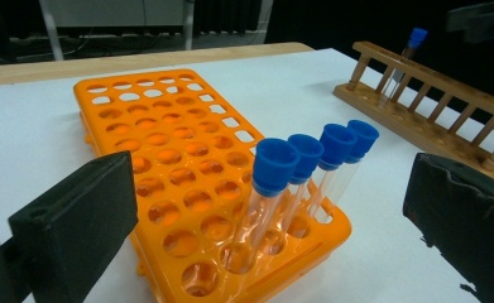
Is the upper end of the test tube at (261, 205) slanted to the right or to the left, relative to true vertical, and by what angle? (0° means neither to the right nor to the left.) 0 degrees
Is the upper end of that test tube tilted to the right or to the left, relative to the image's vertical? To the right
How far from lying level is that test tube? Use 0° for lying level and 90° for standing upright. 86 degrees
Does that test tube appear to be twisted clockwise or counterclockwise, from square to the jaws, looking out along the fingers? Clockwise
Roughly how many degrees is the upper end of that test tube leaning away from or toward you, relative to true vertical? Toward me by 4 degrees
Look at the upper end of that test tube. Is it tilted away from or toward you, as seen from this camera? Toward me
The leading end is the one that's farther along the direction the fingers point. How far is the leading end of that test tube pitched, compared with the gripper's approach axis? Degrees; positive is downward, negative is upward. 63
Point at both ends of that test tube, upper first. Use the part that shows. (284, 140) and (236, 274)
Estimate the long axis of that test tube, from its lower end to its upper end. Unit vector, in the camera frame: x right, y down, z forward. x=0.17, y=-0.70, z=-0.69
